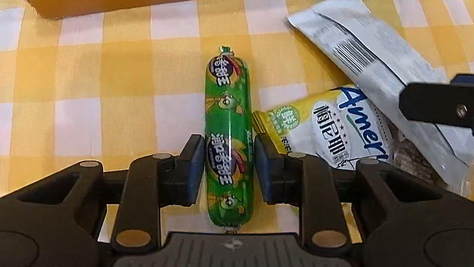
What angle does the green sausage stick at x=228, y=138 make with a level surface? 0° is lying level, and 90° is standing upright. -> 1 degree.
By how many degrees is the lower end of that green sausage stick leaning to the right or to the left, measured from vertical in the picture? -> 1 degree right.
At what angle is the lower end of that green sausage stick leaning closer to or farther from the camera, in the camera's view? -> 9 degrees closer.
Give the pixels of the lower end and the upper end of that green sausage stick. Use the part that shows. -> x=229, y=228 and x=227, y=47
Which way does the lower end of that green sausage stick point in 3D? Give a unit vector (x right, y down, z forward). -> (0.02, 0.99, -0.16)
